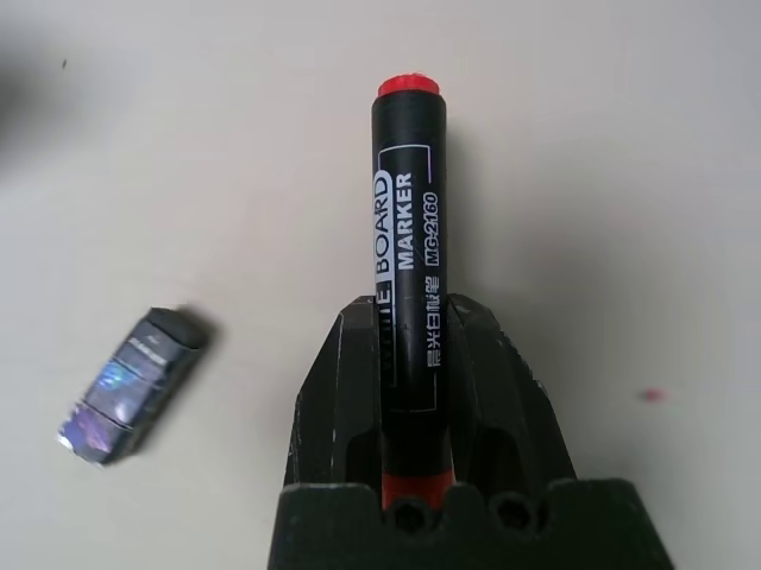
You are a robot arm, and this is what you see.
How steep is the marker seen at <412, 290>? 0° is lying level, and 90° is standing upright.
5 deg

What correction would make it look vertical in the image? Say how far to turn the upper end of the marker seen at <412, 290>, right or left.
turn it 2 deg right

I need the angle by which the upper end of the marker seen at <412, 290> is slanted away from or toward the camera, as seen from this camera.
2 deg away from the camera

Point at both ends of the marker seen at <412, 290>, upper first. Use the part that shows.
<405, 74> and <417, 507>

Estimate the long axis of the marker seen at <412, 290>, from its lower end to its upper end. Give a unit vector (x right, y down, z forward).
(-0.02, -1.00, 0.04)

